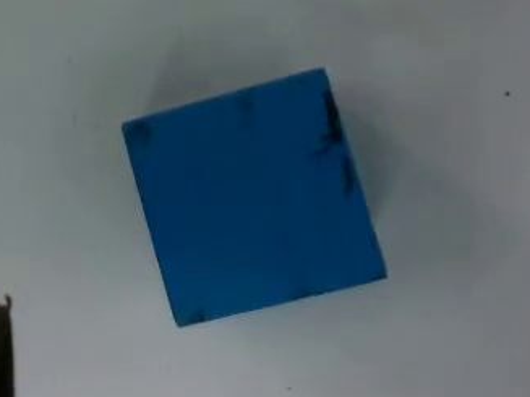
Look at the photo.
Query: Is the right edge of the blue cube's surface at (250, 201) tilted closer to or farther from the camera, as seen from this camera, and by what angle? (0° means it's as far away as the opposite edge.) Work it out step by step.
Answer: Normal (right, down, forward): x=0.02, y=0.01, z=-1.00
Result: 0°
